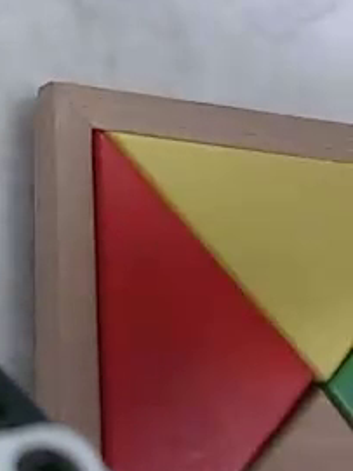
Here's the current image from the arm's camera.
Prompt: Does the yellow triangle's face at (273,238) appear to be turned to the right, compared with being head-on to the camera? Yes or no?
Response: Yes.

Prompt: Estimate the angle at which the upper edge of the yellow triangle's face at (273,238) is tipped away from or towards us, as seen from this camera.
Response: Away from us by 6 degrees.

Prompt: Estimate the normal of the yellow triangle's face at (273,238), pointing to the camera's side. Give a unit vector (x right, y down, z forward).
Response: x=0.63, y=-0.07, z=-0.78

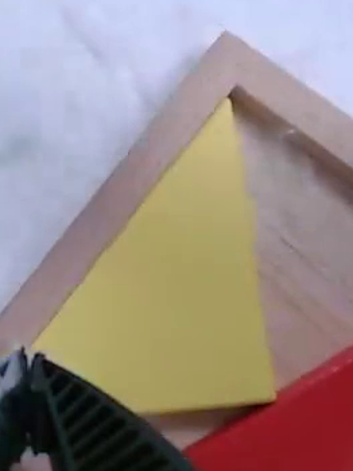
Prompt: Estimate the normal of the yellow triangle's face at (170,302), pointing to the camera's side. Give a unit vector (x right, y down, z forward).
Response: x=0.20, y=-0.08, z=-0.98

